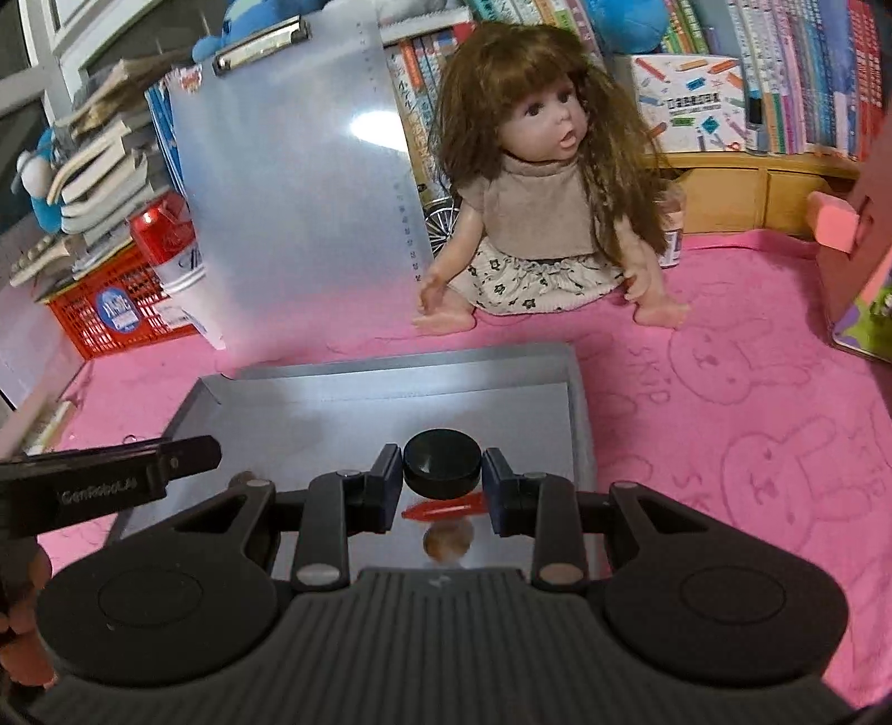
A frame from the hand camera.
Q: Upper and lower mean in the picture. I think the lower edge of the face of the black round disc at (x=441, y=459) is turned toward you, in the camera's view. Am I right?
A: Yes
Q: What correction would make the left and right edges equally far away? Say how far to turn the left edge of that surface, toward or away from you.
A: Turn it away from me by 3 degrees
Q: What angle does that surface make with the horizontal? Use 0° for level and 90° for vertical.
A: 22 degrees
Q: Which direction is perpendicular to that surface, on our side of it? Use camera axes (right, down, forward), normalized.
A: x=0.04, y=-0.89, z=-0.45
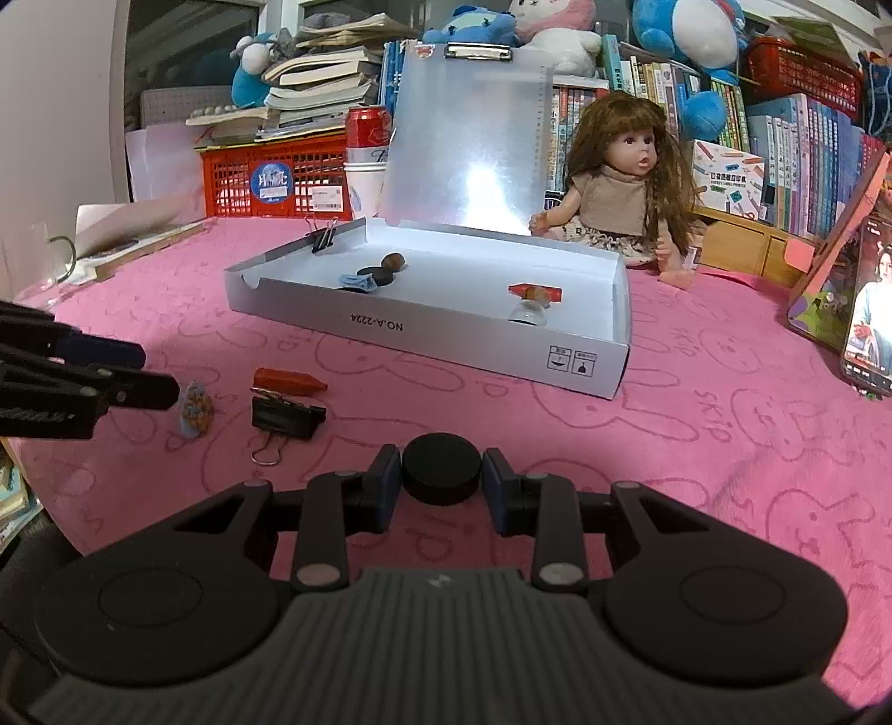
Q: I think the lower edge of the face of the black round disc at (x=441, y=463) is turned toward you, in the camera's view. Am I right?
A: Yes
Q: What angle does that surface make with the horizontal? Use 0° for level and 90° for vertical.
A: 8 degrees
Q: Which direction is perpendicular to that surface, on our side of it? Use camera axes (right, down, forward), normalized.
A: x=0.03, y=-0.77, z=-0.64
